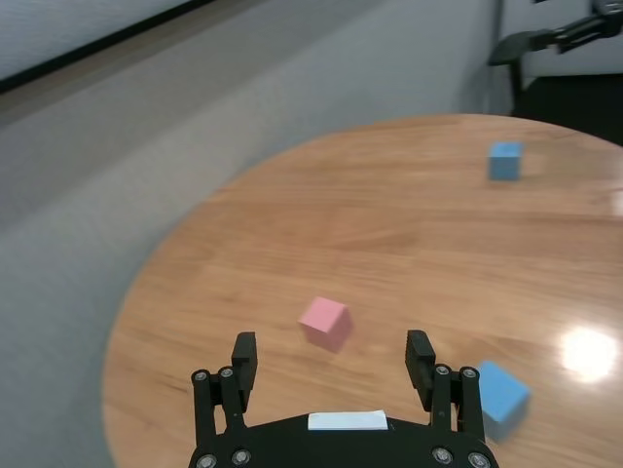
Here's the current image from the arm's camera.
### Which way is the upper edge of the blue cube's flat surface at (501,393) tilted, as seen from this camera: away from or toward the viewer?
away

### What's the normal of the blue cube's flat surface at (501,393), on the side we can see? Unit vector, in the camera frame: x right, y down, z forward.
x=-0.27, y=-0.75, z=-0.60

